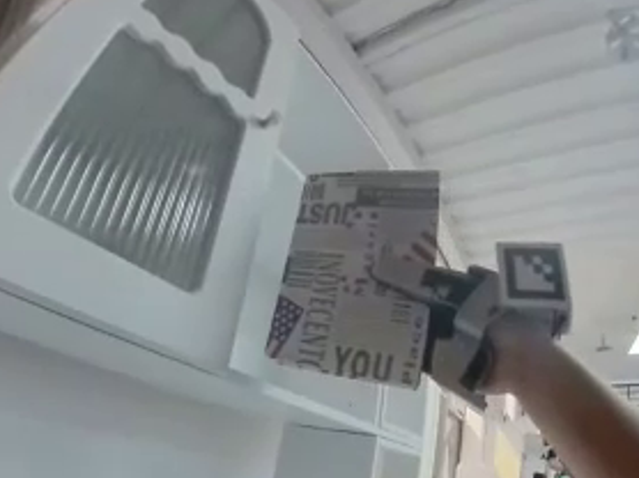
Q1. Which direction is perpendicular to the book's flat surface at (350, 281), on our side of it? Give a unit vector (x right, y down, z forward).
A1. x=-0.24, y=-0.49, z=-0.83

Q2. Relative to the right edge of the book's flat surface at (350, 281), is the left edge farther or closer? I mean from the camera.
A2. Farther.

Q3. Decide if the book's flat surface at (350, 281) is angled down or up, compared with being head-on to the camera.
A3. Up.

